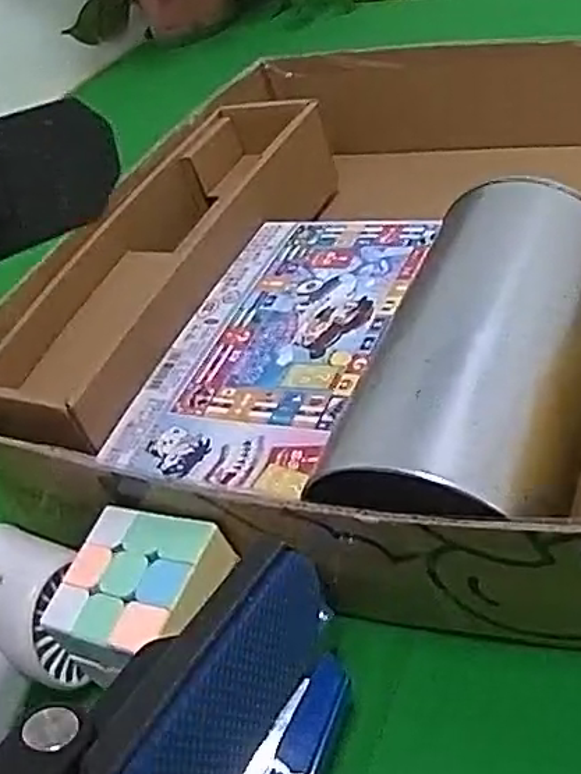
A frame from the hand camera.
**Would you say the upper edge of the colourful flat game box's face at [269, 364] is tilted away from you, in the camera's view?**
yes

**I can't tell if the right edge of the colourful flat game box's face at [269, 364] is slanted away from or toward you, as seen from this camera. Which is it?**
toward

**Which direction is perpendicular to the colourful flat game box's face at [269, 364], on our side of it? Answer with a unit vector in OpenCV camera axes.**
x=-0.34, y=-0.72, z=-0.61

